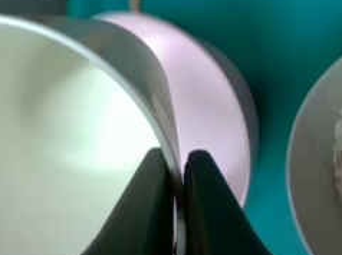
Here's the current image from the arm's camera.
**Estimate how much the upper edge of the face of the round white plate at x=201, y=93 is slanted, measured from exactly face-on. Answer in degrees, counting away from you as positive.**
-22

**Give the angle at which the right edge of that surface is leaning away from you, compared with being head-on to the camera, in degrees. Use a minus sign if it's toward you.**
-36

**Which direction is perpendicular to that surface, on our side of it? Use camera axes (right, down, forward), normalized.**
x=-0.61, y=0.35, z=-0.71

